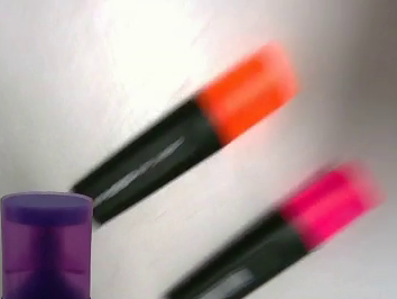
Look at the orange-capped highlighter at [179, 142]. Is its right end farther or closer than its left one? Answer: Farther.
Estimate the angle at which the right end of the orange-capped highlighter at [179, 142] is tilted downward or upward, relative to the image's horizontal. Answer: 37° up.
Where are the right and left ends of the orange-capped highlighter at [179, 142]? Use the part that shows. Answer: [288, 60] and [88, 210]
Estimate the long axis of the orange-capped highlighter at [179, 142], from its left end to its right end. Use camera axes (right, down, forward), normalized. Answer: x=0.80, y=-0.58, z=0.16
